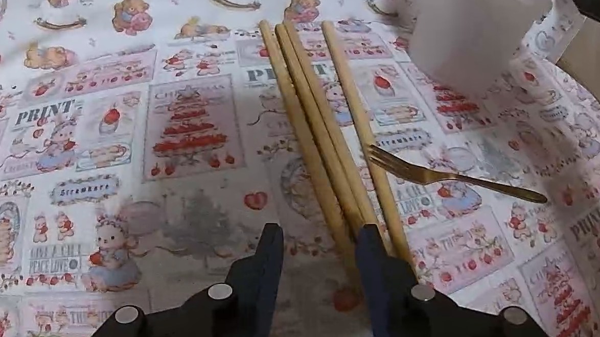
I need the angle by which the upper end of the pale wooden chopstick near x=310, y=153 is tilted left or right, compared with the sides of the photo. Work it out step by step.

Ends: upper x=262, y=20; lower x=358, y=285
Result: 20° left

